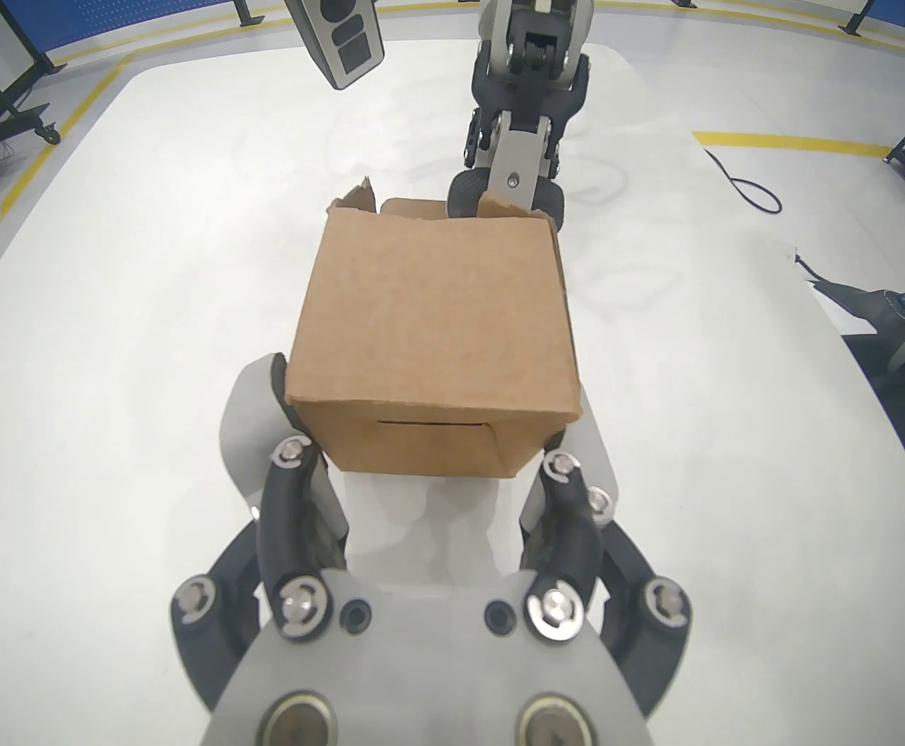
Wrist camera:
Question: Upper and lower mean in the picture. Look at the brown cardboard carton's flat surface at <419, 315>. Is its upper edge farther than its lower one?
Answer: yes

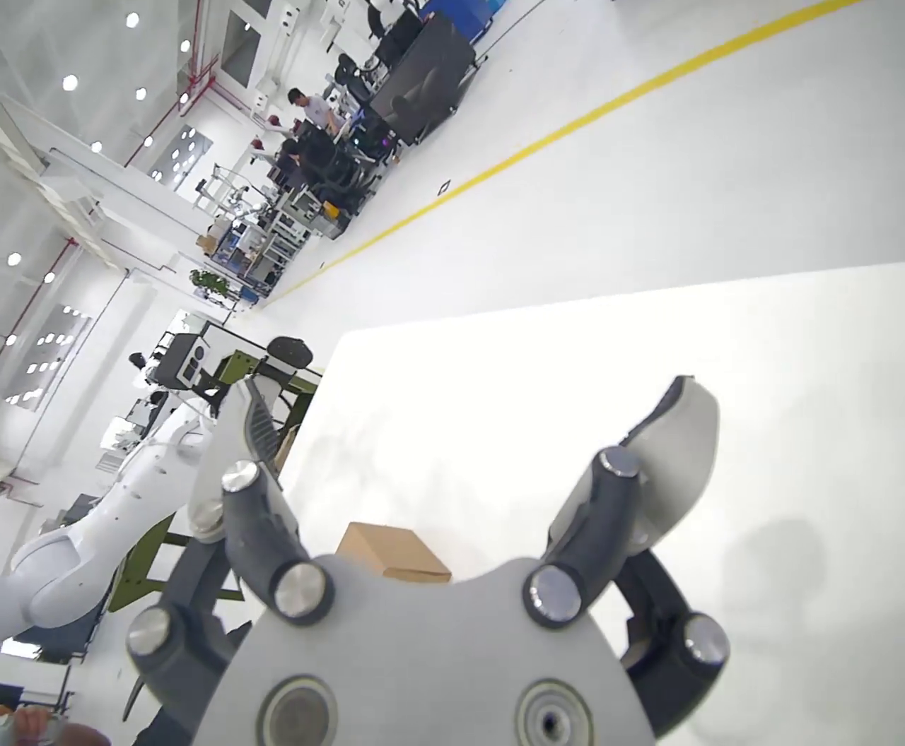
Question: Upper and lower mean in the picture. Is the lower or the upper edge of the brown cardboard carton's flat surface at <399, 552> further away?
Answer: upper

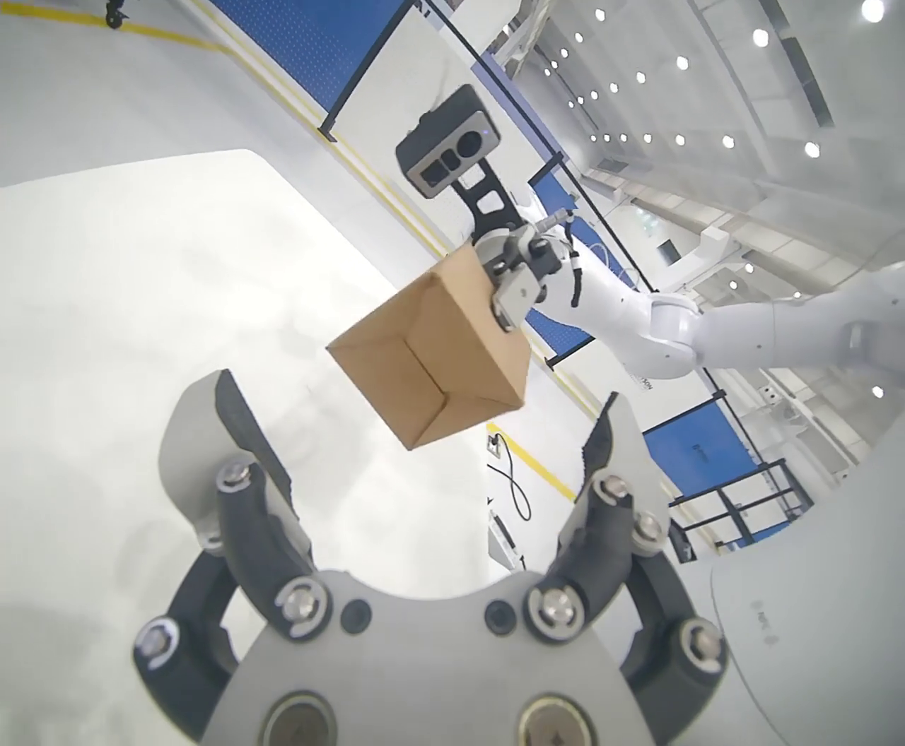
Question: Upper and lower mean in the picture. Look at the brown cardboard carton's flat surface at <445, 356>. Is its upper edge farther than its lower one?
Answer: no

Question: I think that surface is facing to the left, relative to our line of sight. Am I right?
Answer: yes

